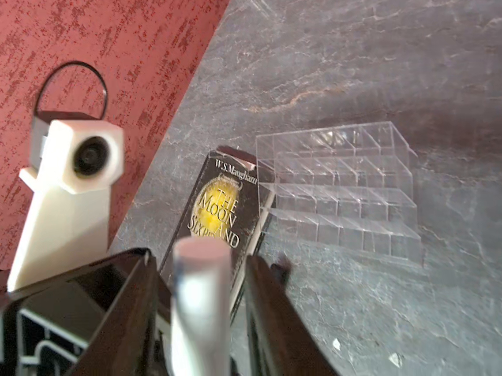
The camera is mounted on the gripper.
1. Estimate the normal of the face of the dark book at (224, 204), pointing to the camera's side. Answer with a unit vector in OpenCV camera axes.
[-0.63, -0.29, -0.72]
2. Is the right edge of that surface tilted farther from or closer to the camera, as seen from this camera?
Closer to the camera
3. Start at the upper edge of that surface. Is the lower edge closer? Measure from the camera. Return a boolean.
True
